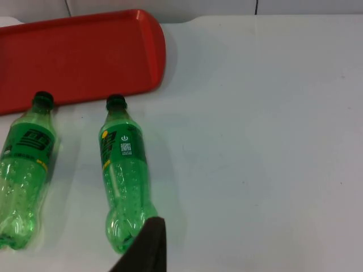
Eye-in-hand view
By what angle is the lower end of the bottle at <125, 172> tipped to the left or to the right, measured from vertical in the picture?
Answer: To the right by 6 deg.
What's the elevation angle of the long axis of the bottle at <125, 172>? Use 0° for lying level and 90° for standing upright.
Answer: 3 deg.
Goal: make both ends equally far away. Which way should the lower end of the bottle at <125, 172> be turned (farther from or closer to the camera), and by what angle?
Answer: Turn it farther from the camera by 35 deg.
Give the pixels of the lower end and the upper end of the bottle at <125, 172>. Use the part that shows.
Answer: <132, 251> and <117, 94>
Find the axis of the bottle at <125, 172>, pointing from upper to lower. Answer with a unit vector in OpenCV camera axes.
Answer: [0.18, 0.77, -0.61]
